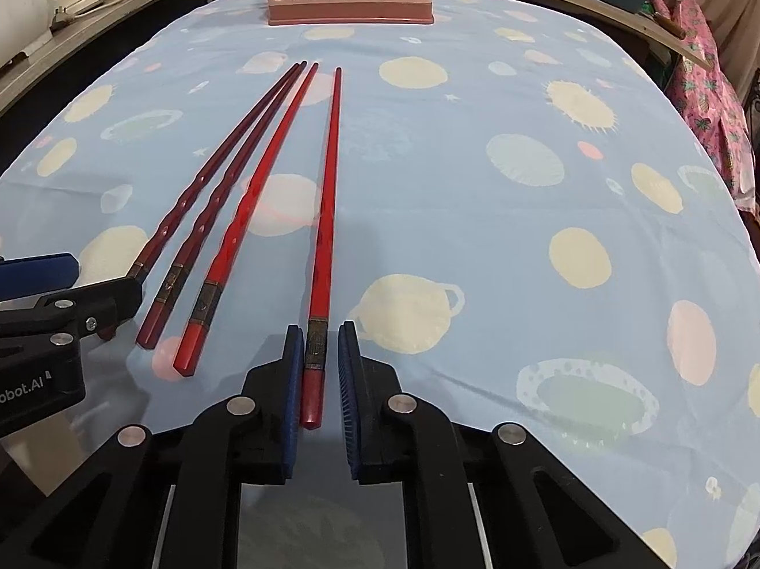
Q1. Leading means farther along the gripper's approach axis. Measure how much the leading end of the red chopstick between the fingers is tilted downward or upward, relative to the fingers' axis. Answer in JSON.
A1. {"direction": "up", "degrees": 38}

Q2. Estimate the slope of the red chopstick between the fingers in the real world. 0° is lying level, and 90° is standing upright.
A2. 2 deg.

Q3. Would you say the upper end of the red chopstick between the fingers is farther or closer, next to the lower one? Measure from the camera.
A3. Farther.

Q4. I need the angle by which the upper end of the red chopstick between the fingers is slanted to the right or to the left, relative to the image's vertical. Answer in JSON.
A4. {"direction": "right", "degrees": 5}

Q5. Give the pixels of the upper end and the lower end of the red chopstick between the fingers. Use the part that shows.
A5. [338, 68] and [309, 429]

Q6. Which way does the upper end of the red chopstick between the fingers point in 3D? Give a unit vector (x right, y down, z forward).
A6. x=-0.02, y=-0.85, z=0.52

